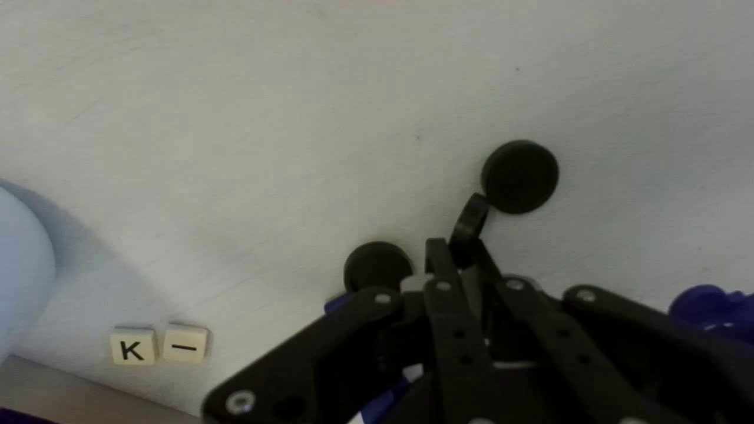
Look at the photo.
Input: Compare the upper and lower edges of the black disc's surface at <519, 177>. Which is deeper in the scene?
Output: Lower
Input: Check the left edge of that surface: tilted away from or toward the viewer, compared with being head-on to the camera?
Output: Toward
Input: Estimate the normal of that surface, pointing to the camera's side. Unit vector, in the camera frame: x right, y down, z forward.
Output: [0.09, 0.40, -0.91]
